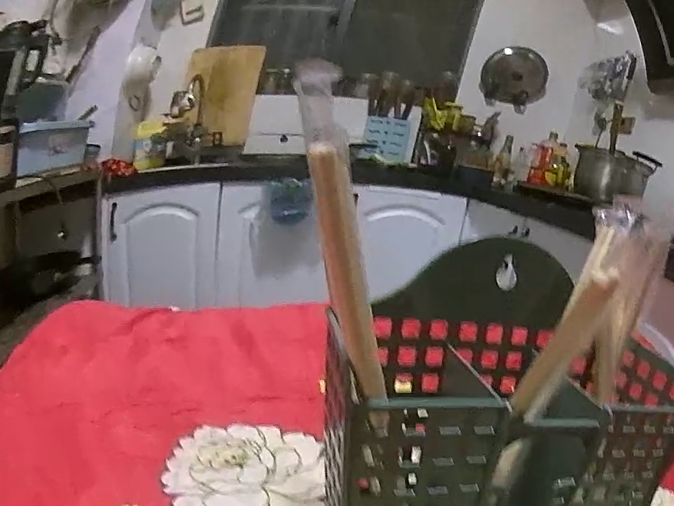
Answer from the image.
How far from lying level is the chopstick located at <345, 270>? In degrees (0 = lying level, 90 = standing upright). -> 72 degrees.
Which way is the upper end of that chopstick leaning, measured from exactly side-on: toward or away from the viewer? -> Toward.
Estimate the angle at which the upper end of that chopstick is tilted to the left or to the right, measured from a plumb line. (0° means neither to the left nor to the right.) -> 17 degrees left.
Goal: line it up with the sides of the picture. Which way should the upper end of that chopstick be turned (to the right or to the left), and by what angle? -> Turn it 11 degrees right.
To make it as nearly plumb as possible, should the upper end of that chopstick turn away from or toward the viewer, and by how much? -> Turn it 8 degrees away from the viewer.
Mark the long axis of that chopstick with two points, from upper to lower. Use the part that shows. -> <323, 140> and <373, 401>
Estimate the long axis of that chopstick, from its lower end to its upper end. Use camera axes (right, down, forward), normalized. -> [-0.20, -0.93, -0.32]
